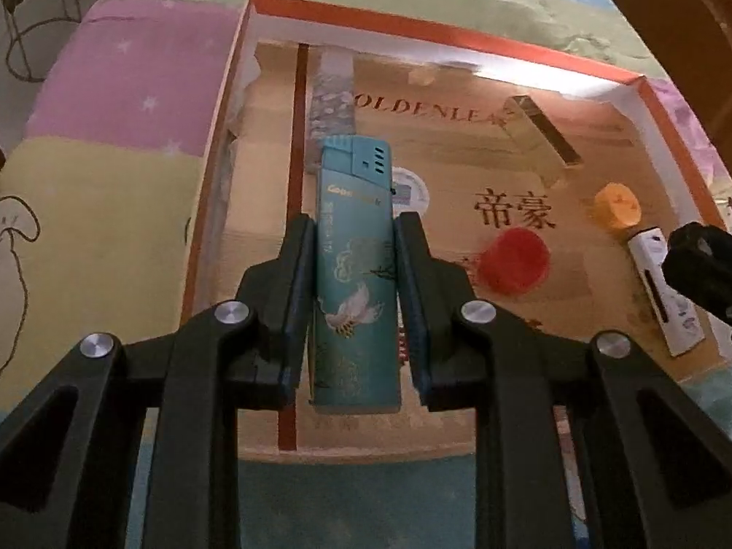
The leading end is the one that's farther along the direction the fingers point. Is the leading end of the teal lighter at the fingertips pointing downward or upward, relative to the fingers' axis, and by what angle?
Up by 37°

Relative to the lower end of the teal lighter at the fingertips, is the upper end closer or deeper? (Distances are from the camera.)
Deeper

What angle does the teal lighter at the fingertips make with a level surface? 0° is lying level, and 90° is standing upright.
8°

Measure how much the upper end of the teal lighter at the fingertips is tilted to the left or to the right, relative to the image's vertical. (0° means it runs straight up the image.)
Right by 1°

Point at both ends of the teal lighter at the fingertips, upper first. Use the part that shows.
(356,134) and (352,414)

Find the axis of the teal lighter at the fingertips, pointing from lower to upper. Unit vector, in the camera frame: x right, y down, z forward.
[0.00, -0.96, 0.28]

